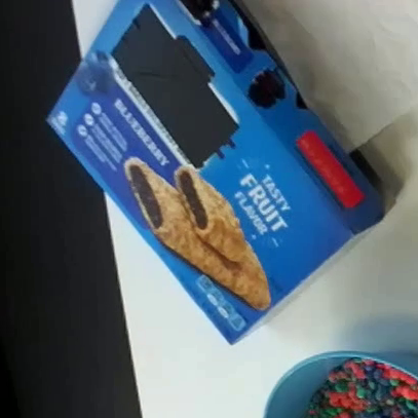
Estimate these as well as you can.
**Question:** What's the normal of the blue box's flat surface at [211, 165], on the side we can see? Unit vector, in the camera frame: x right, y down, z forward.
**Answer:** x=-0.62, y=0.25, z=-0.74

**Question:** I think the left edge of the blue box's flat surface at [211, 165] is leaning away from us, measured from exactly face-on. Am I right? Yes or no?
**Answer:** yes

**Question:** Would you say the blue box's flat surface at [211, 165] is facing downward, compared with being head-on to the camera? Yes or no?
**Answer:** yes

